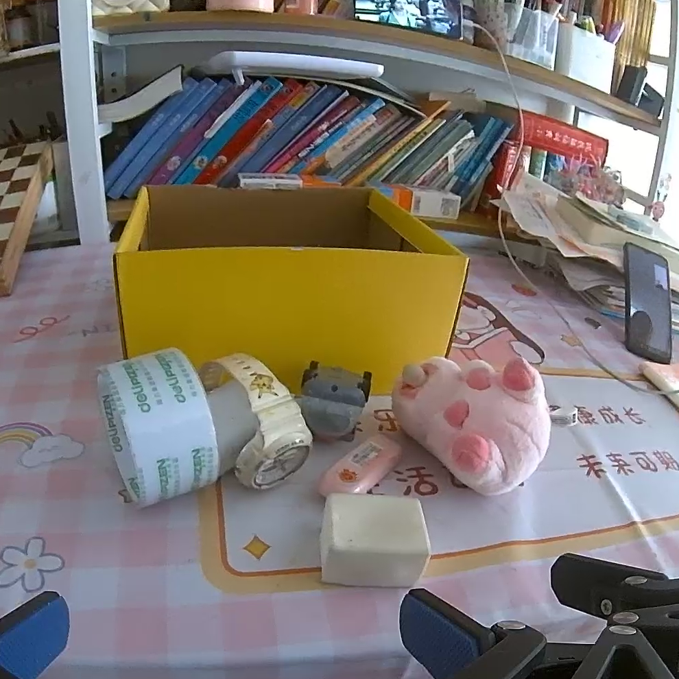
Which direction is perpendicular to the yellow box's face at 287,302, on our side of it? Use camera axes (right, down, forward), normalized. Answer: x=0.24, y=0.49, z=-0.84
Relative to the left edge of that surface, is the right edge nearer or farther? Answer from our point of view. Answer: farther
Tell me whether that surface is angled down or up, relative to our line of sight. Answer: down
